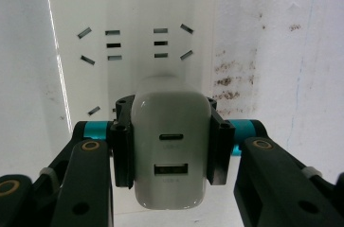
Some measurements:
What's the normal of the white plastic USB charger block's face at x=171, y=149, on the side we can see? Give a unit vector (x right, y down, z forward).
[0.15, 0.20, -0.97]
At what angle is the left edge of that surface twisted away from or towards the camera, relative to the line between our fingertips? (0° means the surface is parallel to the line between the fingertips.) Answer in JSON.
{"direction": "none", "degrees": 0}
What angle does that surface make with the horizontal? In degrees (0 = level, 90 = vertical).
8°.
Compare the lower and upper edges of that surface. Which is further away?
Lower.
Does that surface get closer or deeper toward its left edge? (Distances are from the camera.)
Closer.
